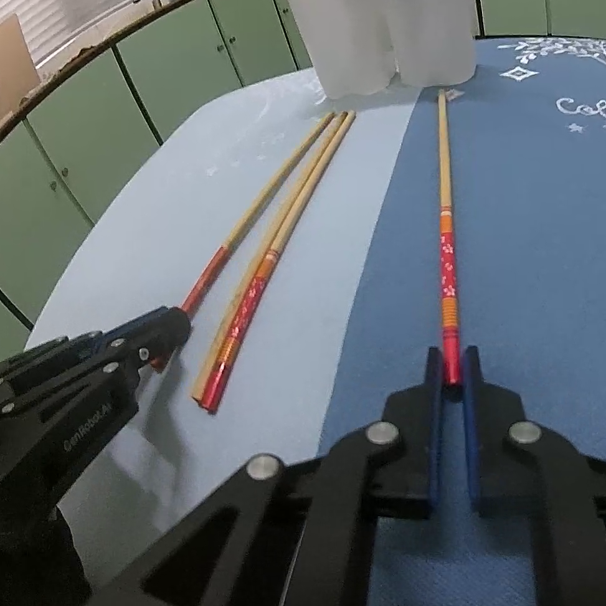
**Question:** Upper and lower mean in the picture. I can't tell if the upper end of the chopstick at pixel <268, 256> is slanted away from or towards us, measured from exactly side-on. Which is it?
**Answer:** away from us

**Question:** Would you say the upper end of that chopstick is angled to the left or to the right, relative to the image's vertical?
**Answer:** to the right

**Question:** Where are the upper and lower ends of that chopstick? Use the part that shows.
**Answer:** <352, 111> and <205, 410>

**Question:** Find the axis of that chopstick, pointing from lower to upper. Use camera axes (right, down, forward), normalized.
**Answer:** x=0.32, y=-0.82, z=0.47

